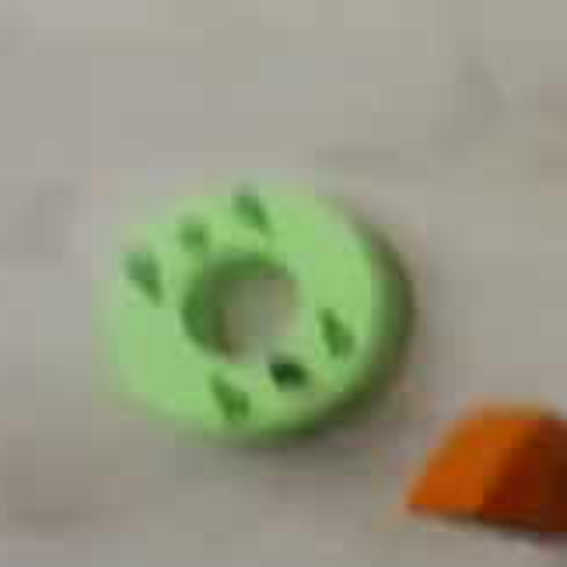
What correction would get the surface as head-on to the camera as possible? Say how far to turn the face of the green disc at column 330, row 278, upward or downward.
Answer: Turn it 19 degrees downward.
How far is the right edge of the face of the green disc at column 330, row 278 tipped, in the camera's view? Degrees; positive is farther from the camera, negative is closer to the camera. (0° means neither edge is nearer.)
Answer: -27
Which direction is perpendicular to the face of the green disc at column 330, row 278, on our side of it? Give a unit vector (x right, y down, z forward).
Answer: x=-0.45, y=-0.28, z=-0.85
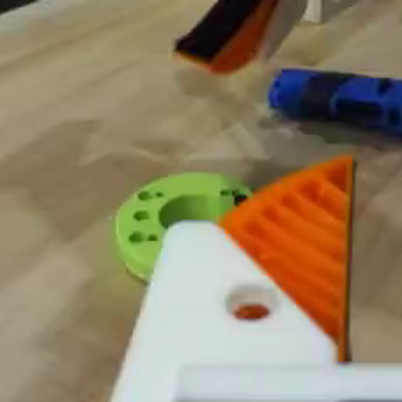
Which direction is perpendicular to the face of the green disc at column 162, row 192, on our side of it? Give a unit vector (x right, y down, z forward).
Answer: x=-0.06, y=-0.76, z=-0.64
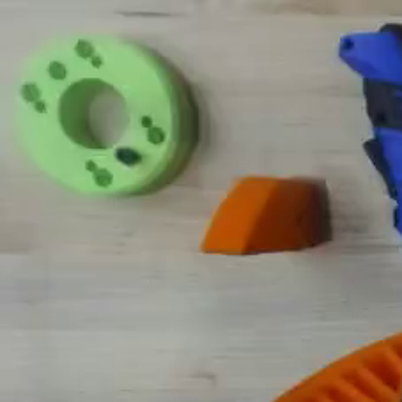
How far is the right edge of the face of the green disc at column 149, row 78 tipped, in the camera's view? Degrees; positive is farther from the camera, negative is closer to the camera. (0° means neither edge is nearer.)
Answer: -30
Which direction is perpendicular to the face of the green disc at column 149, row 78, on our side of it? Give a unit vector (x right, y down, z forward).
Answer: x=-0.46, y=-0.01, z=-0.89
